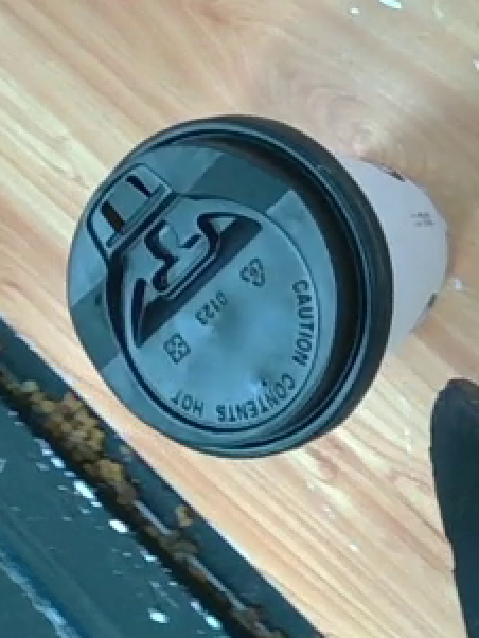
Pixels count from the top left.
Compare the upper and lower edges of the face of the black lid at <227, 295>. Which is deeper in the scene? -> lower
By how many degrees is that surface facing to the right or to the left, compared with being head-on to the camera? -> 27 degrees left
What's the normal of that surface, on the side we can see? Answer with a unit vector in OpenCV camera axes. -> x=-0.44, y=0.19, z=-0.88
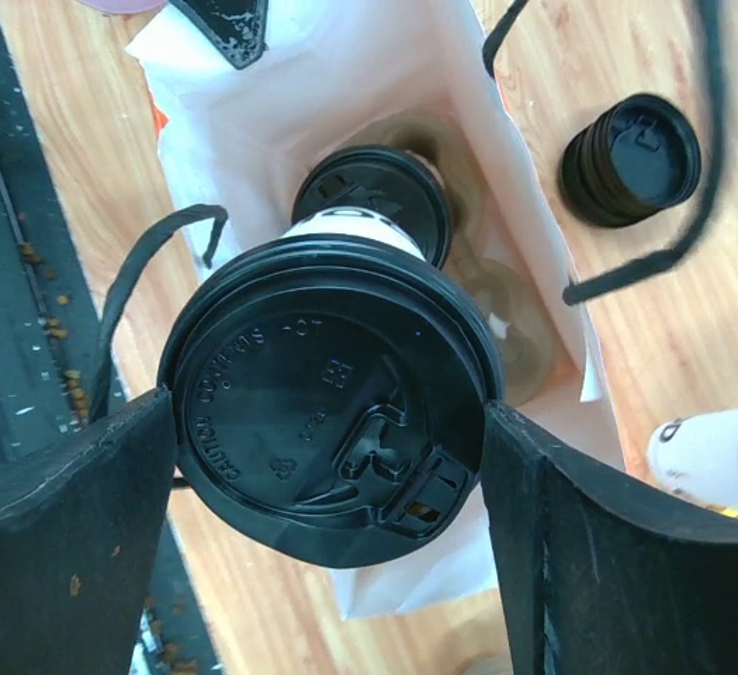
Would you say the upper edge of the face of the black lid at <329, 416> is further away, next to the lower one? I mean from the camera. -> no
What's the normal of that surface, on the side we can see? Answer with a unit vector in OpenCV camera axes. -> x=-0.02, y=0.24, z=-0.97
